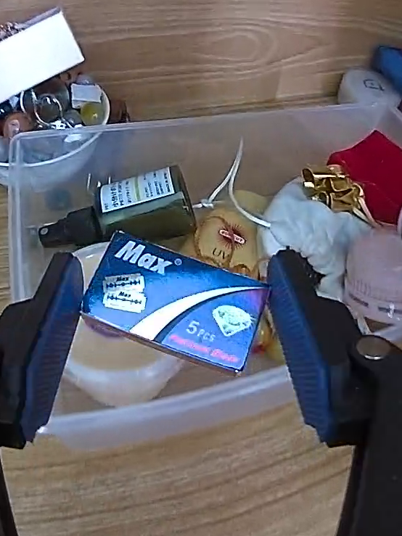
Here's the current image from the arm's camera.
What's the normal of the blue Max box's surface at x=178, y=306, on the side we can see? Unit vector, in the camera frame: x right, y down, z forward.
[0.05, -0.27, -0.96]
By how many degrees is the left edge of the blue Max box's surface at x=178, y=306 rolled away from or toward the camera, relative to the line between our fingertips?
1° away from the camera.
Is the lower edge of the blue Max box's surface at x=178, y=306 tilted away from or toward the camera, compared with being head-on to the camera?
Toward the camera.
